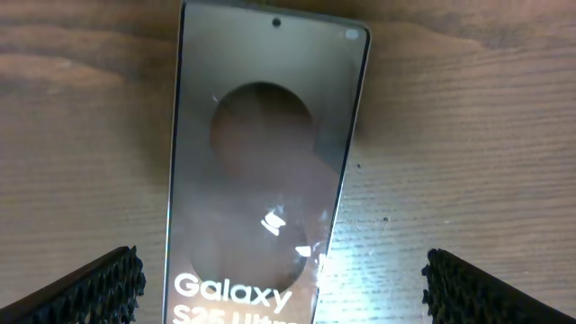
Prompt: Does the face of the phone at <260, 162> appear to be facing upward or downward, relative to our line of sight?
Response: Downward.

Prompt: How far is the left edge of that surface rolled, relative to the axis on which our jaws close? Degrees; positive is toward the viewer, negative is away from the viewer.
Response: 2

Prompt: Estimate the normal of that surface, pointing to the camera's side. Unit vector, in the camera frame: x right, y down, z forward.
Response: [0.03, 0.24, -0.97]

